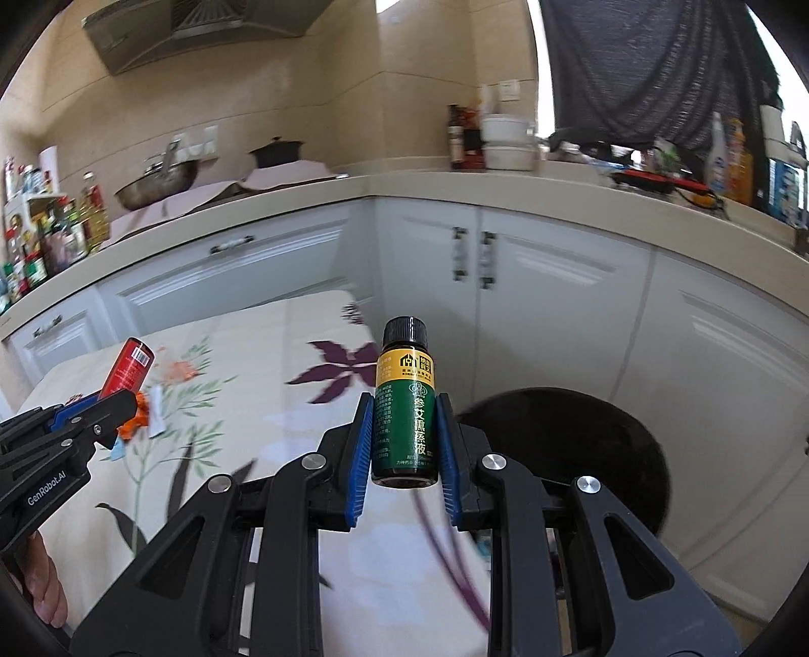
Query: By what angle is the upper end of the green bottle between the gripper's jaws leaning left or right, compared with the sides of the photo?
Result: 0°
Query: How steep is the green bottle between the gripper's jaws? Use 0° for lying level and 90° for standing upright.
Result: 15°
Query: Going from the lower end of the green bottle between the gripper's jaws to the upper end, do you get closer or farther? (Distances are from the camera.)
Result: farther
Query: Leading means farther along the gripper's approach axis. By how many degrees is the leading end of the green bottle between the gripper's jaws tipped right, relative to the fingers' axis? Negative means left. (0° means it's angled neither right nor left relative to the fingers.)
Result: 0
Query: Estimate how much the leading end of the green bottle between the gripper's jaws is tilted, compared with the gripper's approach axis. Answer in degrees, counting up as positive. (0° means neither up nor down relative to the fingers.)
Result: 30
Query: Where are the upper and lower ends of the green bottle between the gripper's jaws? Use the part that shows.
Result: x=404, y=316 and x=402, y=488
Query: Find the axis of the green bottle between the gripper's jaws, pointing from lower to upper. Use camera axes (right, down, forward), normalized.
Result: (0.00, -0.71, 0.70)
